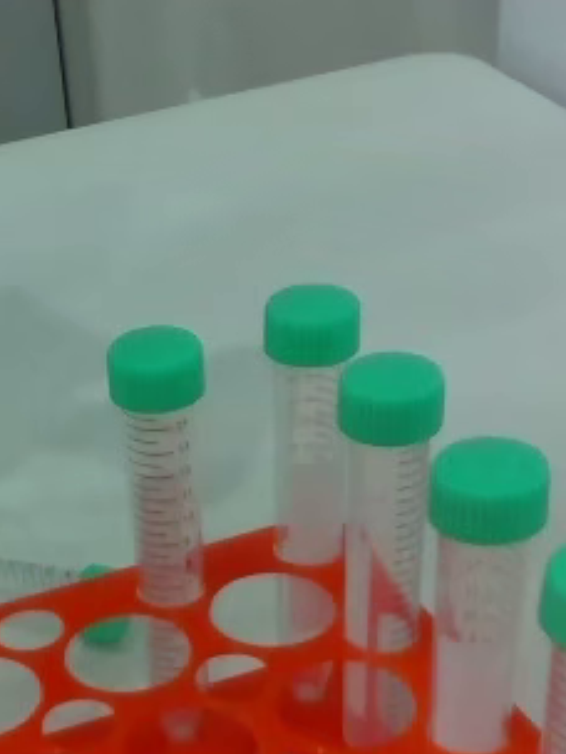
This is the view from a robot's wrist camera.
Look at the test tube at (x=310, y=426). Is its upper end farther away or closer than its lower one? Closer.
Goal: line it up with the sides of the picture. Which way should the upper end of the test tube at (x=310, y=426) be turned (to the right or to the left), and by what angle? 0 degrees.
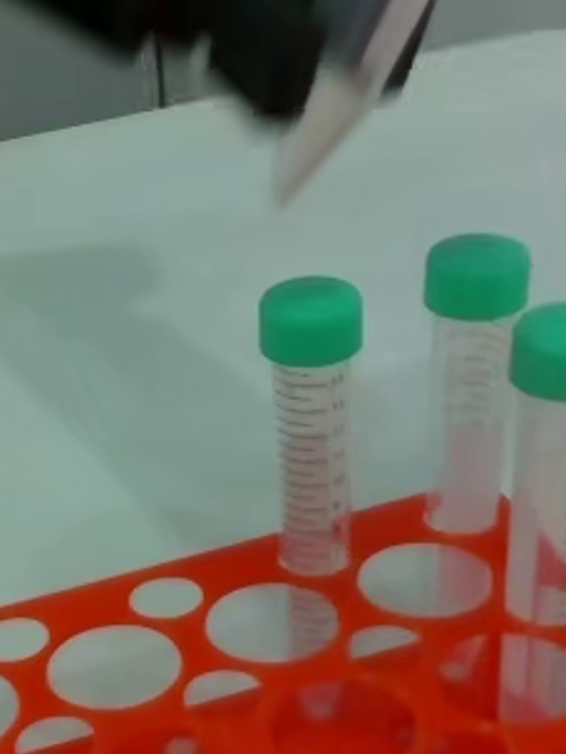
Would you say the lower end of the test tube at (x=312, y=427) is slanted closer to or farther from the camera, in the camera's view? Farther.
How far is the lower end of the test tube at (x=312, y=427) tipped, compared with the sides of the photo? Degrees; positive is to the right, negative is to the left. 2
